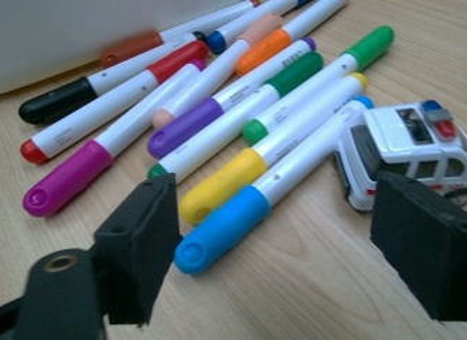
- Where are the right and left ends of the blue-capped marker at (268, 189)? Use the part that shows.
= (358, 110) and (179, 268)
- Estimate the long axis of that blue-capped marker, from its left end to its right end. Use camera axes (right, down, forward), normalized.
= x=0.74, y=-0.59, z=0.33
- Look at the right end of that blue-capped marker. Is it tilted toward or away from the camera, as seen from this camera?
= away from the camera
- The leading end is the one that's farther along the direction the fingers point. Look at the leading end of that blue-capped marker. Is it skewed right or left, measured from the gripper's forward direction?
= right
